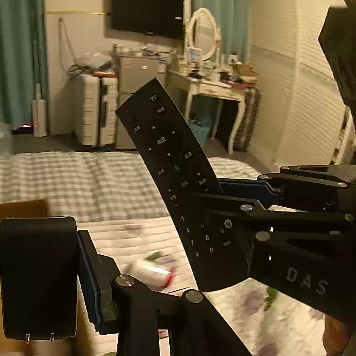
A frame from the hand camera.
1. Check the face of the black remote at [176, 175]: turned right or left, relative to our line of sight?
left
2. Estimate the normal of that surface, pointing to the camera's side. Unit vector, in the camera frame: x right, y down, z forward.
[-0.25, 0.04, -0.97]
